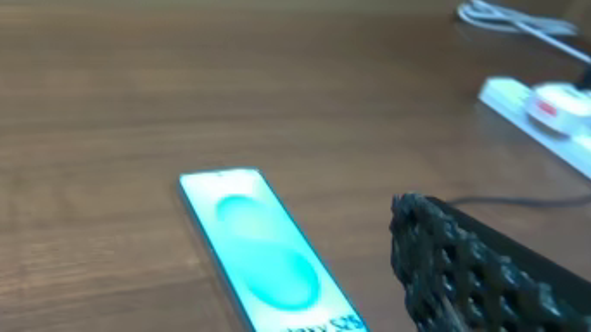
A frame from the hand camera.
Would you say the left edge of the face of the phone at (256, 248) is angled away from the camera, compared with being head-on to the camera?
No
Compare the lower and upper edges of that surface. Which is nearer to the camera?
The lower edge
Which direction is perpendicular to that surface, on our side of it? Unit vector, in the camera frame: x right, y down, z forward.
x=0.27, y=-0.76, z=-0.59
